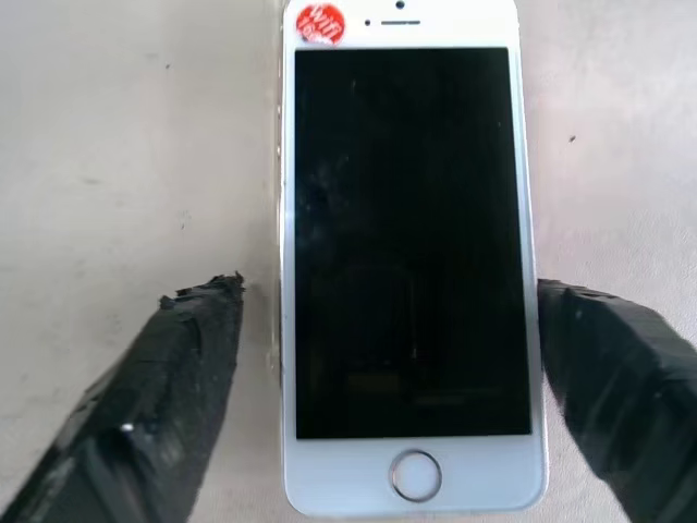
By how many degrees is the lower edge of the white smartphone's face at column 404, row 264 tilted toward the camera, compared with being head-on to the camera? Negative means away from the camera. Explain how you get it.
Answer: Normal (right, down, forward): [0.02, -0.12, -0.99]
Result: 7
